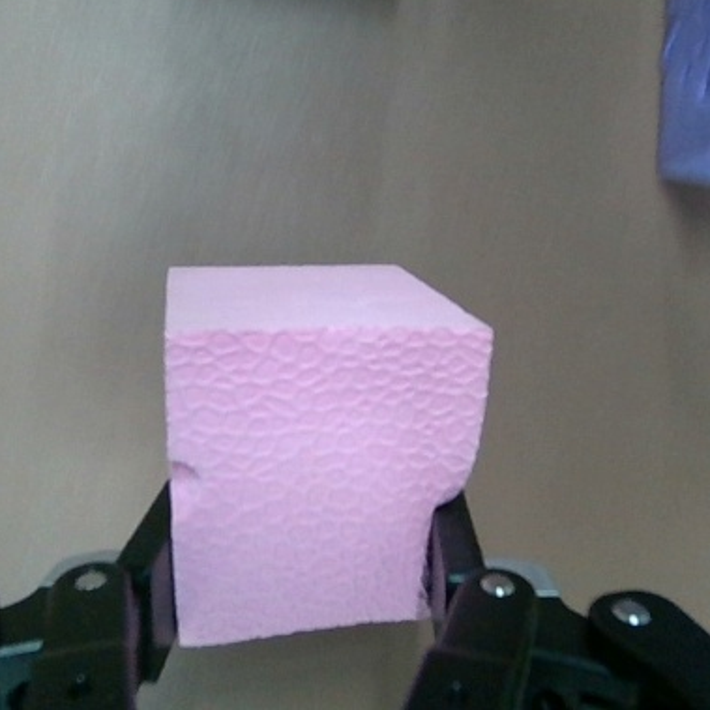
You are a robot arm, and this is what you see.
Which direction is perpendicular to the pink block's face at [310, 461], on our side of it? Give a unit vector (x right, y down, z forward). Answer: [0.22, 0.40, -0.89]
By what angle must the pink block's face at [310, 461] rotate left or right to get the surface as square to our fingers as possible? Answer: turn it 13° left
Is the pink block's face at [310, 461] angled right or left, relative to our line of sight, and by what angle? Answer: 12° right
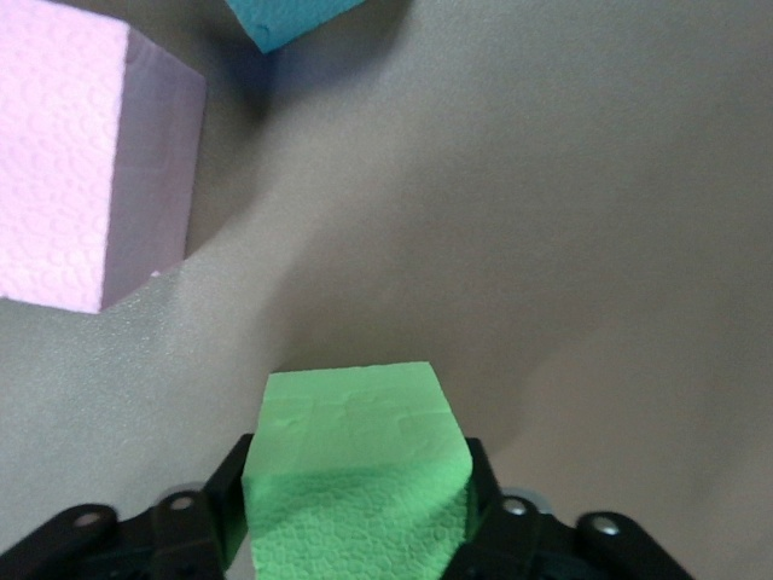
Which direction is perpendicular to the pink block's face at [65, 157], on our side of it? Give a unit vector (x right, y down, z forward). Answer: [0.11, 0.25, -0.96]
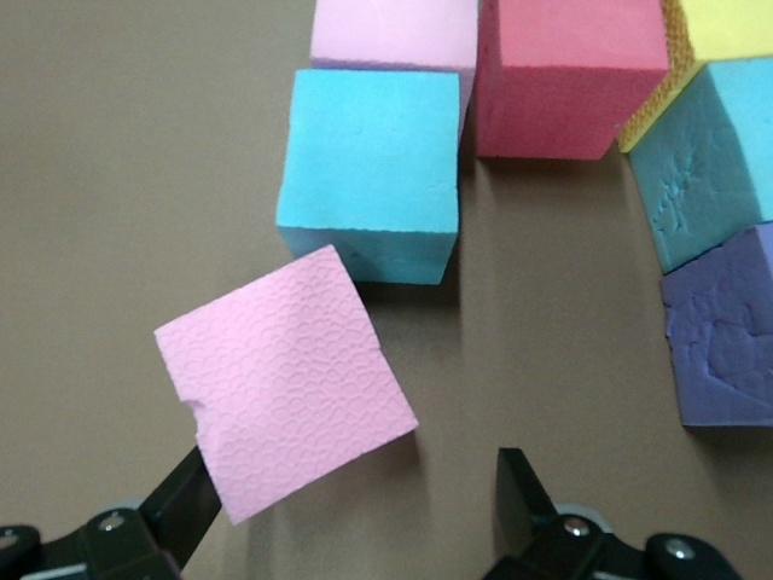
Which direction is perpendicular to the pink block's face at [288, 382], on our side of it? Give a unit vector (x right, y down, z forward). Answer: [-0.02, -0.26, -0.96]
